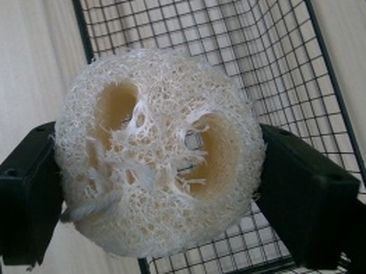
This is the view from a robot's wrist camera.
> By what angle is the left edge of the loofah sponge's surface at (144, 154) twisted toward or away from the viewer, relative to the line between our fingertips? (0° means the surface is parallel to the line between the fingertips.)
0 degrees
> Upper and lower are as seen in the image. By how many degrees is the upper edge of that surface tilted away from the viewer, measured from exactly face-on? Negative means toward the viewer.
3
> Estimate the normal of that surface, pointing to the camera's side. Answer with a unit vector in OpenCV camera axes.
x=0.18, y=-0.11, z=-0.98
